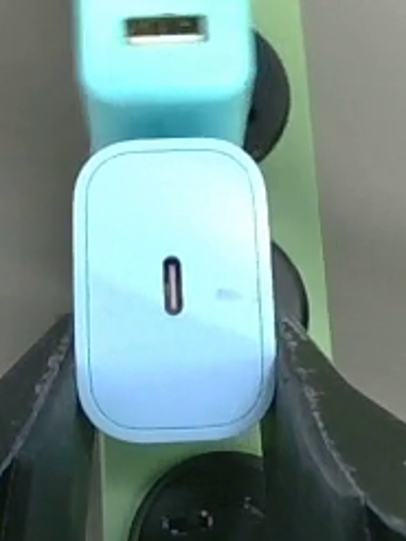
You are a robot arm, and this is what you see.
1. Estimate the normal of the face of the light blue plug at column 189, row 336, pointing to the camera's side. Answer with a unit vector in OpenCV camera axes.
[0.13, -0.07, -0.99]
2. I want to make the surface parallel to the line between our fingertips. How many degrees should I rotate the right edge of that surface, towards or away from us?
turn it 6° towards us
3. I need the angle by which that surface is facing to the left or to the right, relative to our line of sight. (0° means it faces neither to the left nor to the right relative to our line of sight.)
6° right
